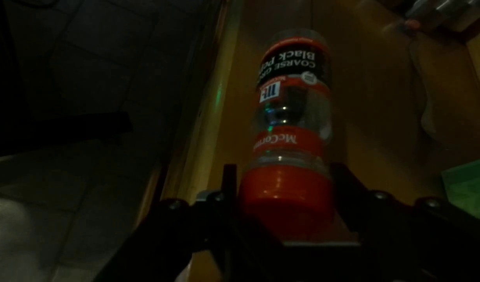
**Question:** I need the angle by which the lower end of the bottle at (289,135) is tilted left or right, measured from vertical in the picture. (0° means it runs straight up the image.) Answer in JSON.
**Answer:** {"direction": "left", "degrees": 4}

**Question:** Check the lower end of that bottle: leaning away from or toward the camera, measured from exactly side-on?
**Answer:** toward

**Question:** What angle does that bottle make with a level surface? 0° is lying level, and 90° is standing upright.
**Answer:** 2 degrees

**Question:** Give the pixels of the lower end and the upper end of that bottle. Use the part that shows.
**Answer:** (283,239) and (296,29)

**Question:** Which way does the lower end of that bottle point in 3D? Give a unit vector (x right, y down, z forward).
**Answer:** [-0.14, 0.83, -0.53]

